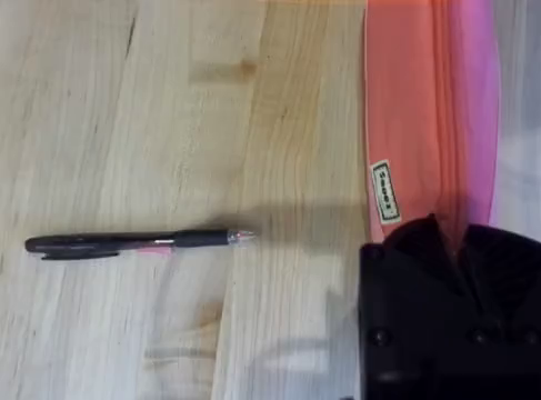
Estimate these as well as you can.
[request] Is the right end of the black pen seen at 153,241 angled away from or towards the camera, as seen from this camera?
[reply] towards the camera
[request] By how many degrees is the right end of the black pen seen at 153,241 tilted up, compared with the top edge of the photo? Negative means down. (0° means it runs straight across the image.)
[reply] 4
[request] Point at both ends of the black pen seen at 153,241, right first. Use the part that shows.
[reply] 254,233 and 26,250
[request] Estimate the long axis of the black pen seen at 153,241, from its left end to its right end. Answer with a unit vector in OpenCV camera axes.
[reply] (0.99, -0.07, -0.15)
